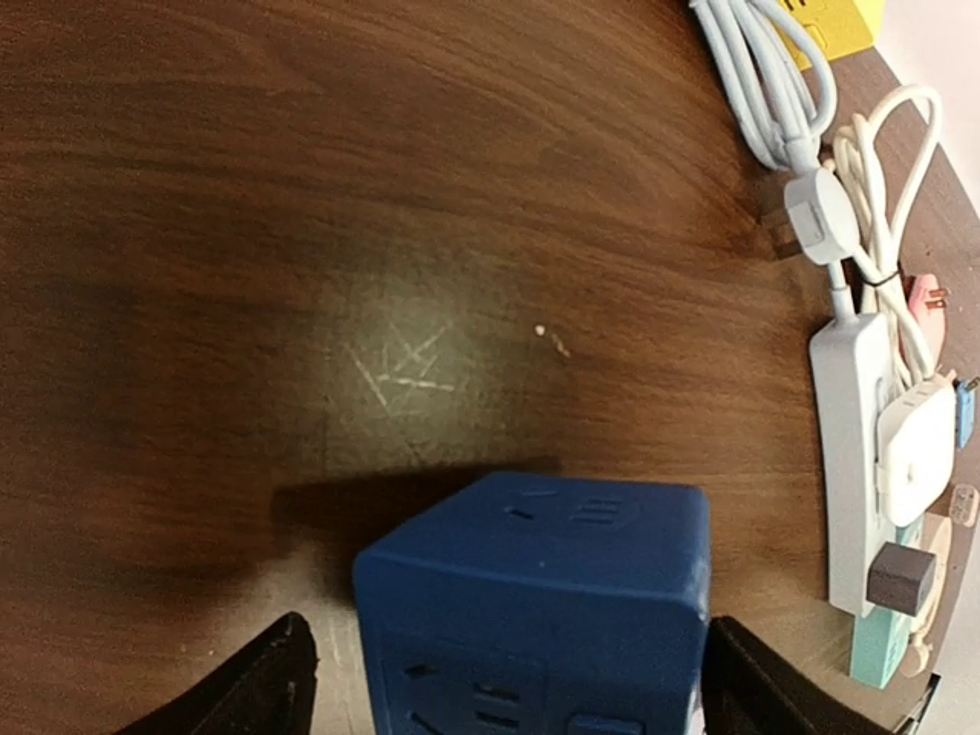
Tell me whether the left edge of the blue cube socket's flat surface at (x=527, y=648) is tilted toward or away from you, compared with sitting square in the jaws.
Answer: away from me
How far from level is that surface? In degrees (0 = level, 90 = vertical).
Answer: 46 deg
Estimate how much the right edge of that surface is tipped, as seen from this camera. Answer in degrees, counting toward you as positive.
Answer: 19
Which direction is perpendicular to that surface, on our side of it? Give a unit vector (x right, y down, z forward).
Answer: (-0.34, 0.06, -0.94)
